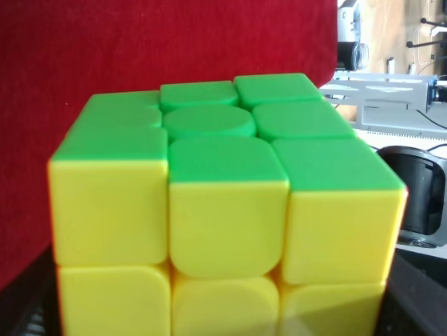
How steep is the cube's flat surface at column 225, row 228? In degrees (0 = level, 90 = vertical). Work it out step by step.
Normal (right, down, forward): [0.09, 0.43, -0.90]
Up: [0.86, 0.14, -0.50]
Result: 54°
